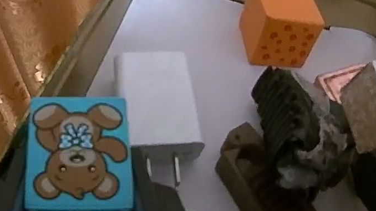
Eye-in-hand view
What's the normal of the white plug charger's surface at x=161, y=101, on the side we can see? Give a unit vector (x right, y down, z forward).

[0.23, -0.52, -0.82]

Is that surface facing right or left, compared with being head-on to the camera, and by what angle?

right by 11 degrees

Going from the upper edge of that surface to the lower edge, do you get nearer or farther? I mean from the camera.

nearer

